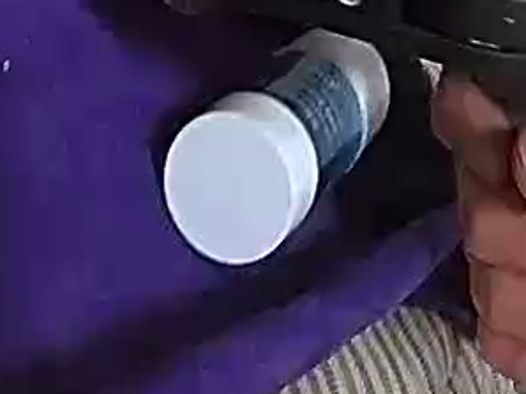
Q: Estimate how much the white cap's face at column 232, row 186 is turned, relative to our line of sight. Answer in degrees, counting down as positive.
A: 20
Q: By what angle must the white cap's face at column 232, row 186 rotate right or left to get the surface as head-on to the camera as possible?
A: Turn it right by 23°
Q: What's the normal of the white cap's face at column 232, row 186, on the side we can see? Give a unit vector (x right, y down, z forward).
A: [-0.35, 0.32, -0.88]
